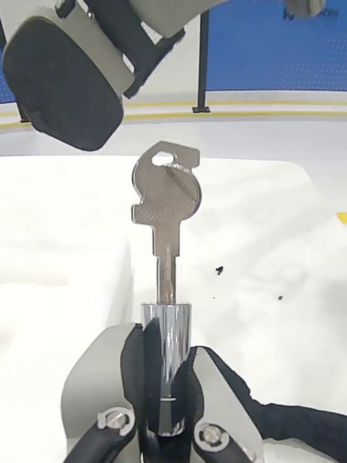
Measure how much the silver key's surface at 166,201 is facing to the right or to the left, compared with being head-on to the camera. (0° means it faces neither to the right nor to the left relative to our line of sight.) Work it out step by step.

Normal (right, down, forward): [0.06, 0.02, -1.00]
Result: 2° to the right

